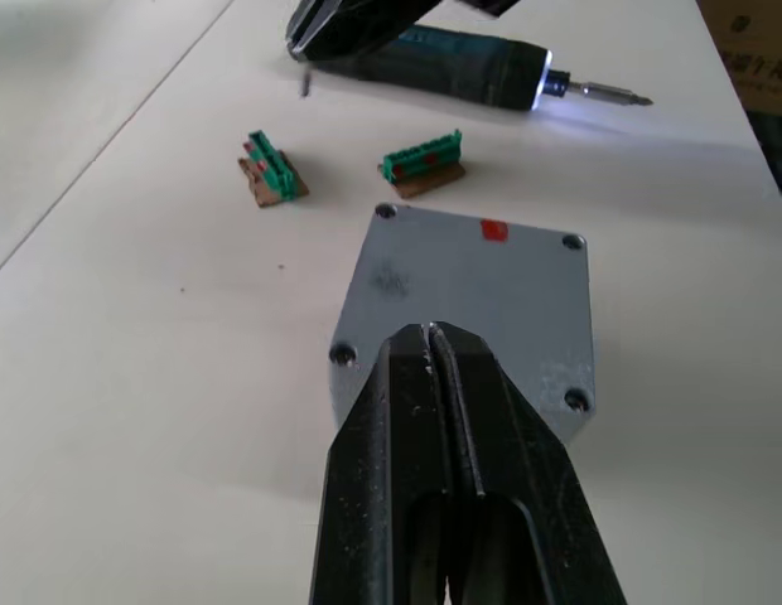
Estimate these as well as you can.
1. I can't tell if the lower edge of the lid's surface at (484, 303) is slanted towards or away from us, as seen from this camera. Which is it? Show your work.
Normal (right, down, forward): x=0.05, y=-0.60, z=-0.80
Result: towards
